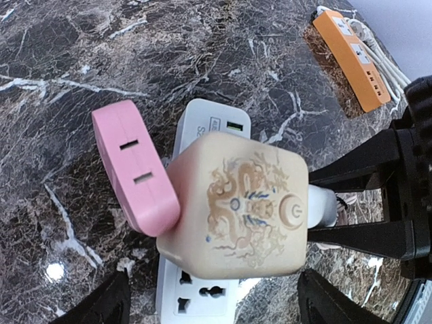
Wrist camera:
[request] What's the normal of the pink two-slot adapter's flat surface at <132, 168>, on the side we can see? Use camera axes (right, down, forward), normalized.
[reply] (0.36, -0.25, -0.90)
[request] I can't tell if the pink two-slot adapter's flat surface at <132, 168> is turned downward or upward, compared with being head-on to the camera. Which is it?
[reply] Upward
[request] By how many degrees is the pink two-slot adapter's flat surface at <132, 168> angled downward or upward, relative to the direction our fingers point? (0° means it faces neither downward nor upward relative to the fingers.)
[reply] 39 degrees upward
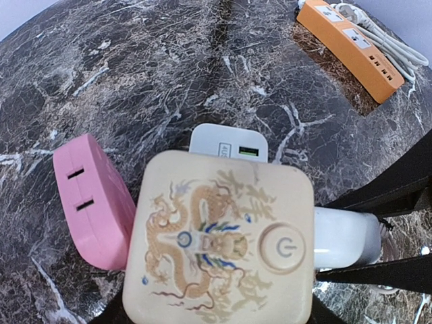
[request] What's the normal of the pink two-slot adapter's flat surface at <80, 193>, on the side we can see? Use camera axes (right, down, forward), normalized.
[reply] (0.09, -0.45, -0.89)
